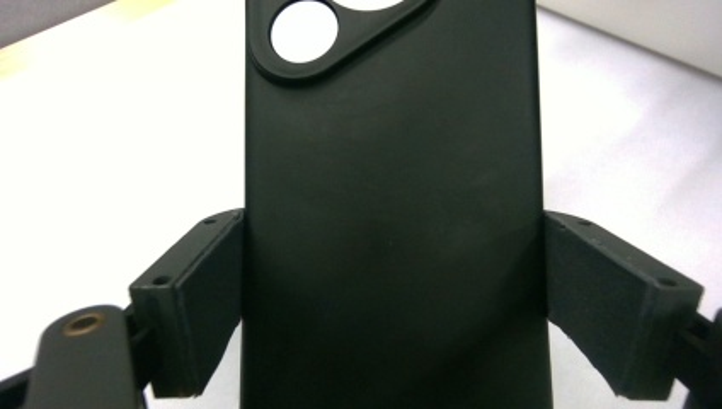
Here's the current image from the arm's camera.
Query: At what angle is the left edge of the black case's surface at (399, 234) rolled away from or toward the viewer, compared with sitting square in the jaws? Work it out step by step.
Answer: Normal (right, down, forward): (-0.03, 0.00, -1.00)
Line between the fingertips: (1.00, 0.00, 0.00)
Result: 2° away
